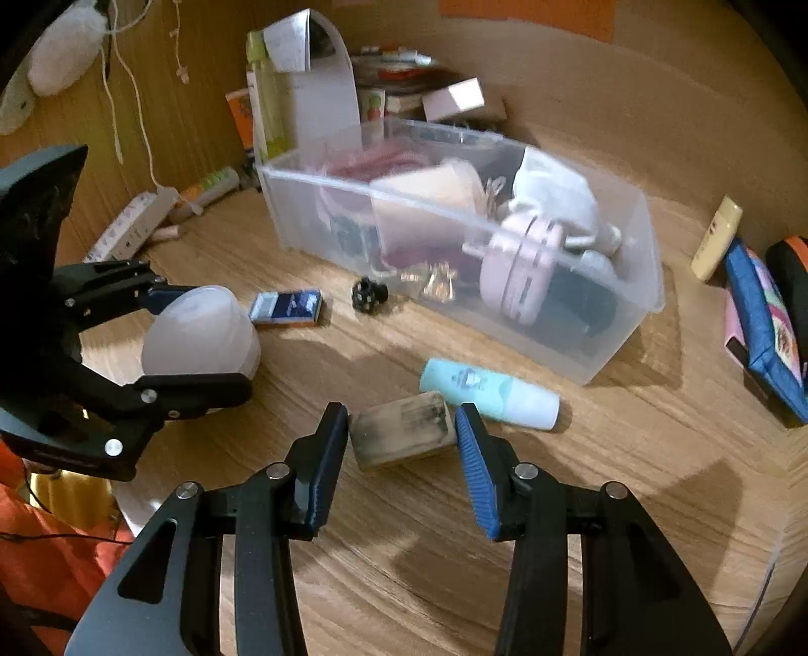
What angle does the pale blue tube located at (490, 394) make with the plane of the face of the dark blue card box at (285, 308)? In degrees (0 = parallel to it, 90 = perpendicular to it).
0 deg
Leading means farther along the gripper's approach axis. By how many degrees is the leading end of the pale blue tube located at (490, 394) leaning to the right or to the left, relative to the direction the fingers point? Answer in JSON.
{"direction": "left", "degrees": 67}
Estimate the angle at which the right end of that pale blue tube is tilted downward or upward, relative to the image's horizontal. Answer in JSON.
{"direction": "down", "degrees": 20}
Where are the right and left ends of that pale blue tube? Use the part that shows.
(558, 418) and (423, 368)
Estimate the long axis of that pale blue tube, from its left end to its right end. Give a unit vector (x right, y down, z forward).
x=0.90, y=0.32, z=-0.30
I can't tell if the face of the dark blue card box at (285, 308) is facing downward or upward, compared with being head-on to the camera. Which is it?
up
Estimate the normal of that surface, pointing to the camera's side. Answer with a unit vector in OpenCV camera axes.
x=-0.02, y=-0.64, z=-0.77
